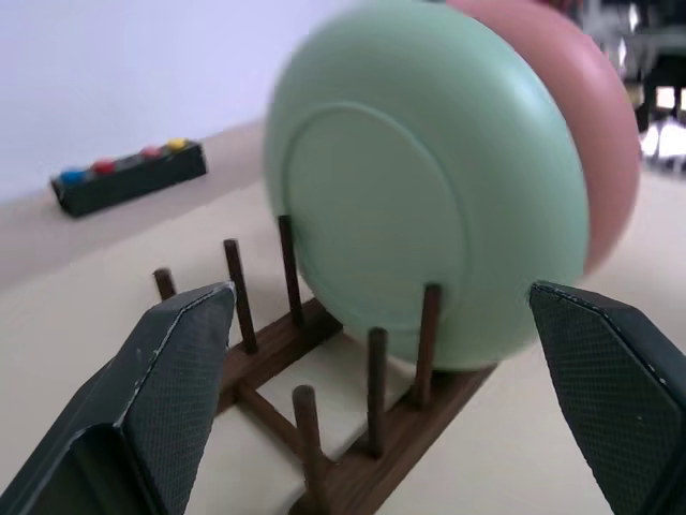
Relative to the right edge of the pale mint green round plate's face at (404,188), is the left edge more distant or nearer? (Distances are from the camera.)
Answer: More distant
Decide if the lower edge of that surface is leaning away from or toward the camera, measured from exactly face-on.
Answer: Away
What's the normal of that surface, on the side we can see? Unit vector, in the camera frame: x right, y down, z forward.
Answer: (-0.69, 0.41, -0.59)
